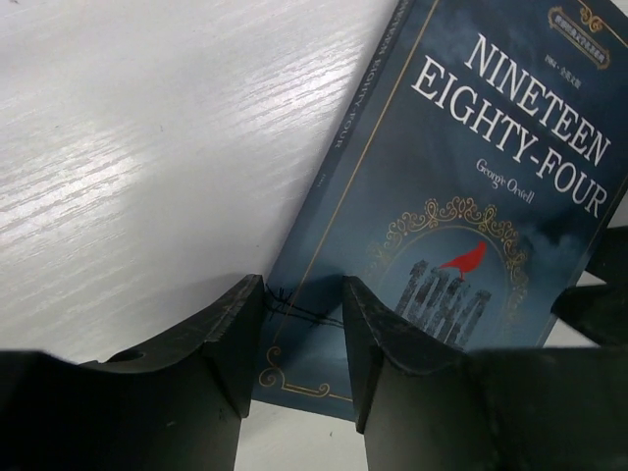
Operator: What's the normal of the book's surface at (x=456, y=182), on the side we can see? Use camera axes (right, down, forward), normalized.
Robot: (0.27, 0.19, -0.95)
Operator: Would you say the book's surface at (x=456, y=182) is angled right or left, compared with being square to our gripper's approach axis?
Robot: Right.
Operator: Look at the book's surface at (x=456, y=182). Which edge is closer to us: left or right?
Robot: Left.
